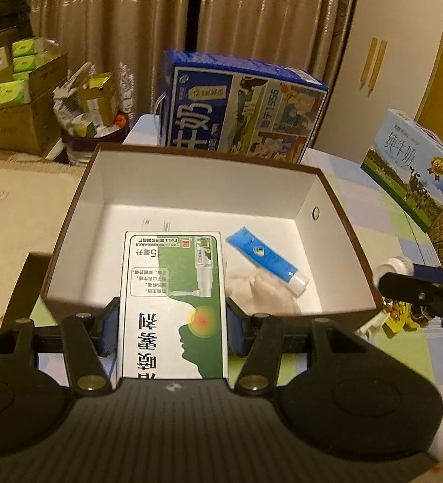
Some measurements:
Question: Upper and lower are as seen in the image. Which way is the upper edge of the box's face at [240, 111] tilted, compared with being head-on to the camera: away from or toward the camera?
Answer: toward the camera

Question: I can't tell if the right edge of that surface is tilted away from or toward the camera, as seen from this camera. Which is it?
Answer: away from the camera

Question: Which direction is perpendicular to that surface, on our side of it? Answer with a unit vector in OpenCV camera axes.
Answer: [0.24, 0.78, -0.58]

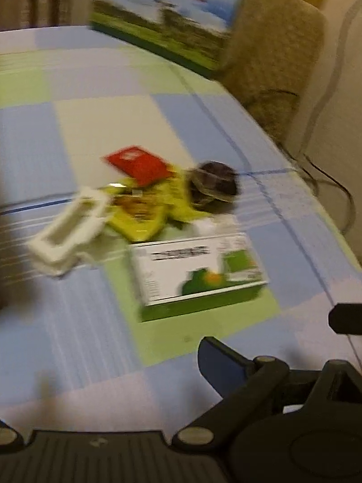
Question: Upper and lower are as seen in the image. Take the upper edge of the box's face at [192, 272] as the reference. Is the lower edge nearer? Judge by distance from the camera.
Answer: yes

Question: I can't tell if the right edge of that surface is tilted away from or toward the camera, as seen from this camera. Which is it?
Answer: away from the camera

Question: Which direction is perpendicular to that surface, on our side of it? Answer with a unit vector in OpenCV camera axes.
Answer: [0.30, -0.55, -0.78]

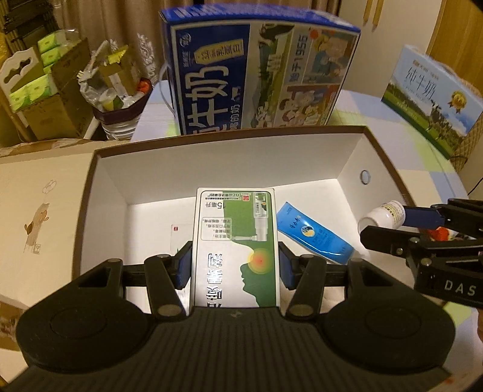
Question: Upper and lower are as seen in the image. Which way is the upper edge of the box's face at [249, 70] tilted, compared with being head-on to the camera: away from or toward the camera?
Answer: toward the camera

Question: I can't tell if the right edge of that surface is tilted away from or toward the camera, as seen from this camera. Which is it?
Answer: away from the camera

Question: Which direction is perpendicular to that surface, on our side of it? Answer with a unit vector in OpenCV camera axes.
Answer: [0.35, 0.81, -0.48]

